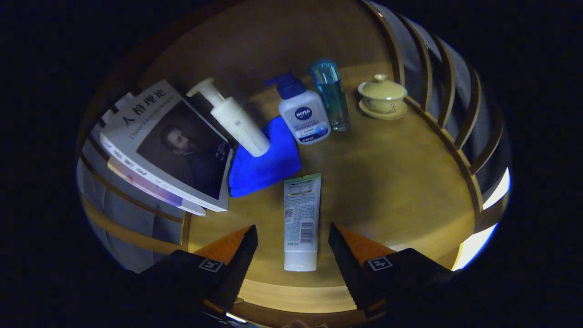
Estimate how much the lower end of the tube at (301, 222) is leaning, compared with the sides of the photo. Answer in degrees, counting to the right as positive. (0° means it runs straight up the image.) -2
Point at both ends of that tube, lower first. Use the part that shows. (299, 271) and (302, 172)
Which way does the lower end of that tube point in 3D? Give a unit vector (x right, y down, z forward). [-0.04, 0.85, -0.53]
